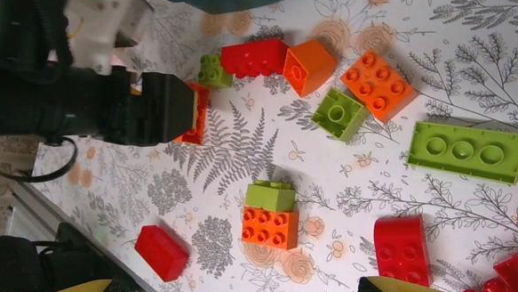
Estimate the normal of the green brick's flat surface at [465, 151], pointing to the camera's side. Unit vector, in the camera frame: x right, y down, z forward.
x=-0.57, y=-0.09, z=-0.82
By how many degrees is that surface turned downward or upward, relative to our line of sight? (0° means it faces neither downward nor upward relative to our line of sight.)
5° upward
